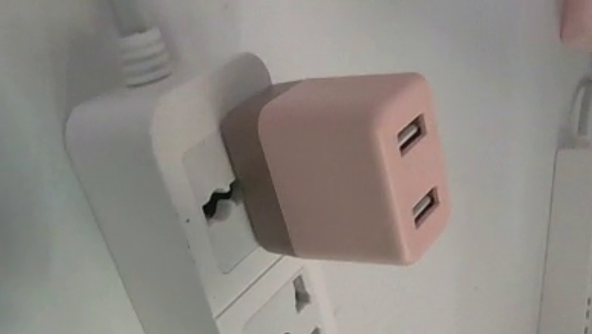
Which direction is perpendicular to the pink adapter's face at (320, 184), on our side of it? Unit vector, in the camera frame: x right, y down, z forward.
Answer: [-0.56, 0.40, -0.73]
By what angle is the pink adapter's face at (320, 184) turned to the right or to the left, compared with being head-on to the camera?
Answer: 36° left.
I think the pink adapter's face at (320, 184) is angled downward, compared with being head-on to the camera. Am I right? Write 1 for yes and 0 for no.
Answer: 1
